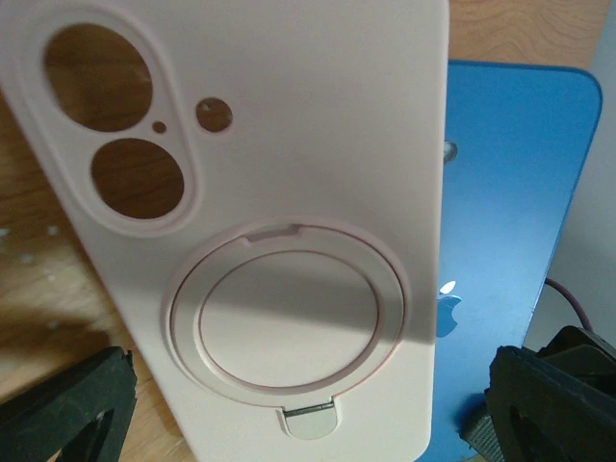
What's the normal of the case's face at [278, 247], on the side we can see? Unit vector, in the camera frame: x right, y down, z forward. [0.11, 0.43, -0.90]
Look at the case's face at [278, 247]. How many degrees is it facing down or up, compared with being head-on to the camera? Down by 28°
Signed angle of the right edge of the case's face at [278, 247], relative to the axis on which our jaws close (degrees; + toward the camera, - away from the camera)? -6
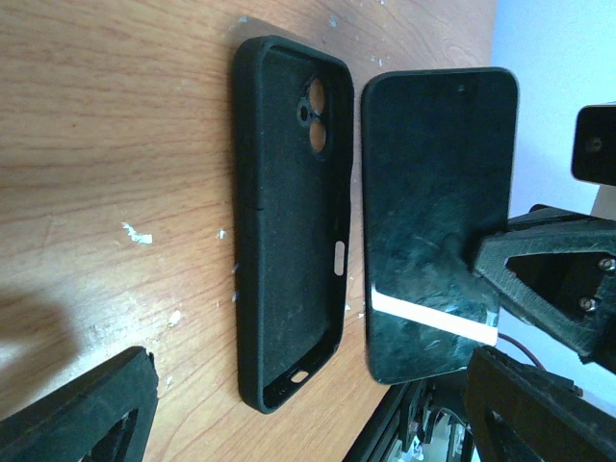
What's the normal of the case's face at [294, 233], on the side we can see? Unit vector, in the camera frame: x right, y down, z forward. [0.85, 0.13, -0.51]
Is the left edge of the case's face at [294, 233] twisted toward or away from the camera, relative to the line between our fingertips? Toward
